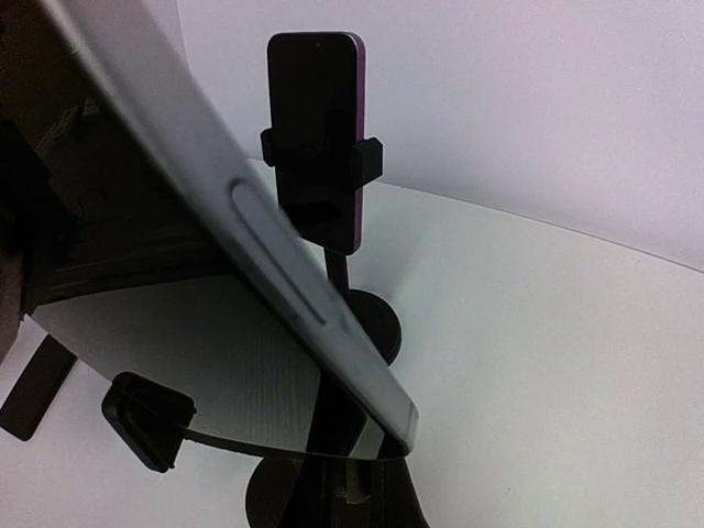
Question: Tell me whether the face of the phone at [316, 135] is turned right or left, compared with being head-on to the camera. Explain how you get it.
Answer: Normal (right, down, forward): [-0.58, 0.48, -0.66]
Result: left

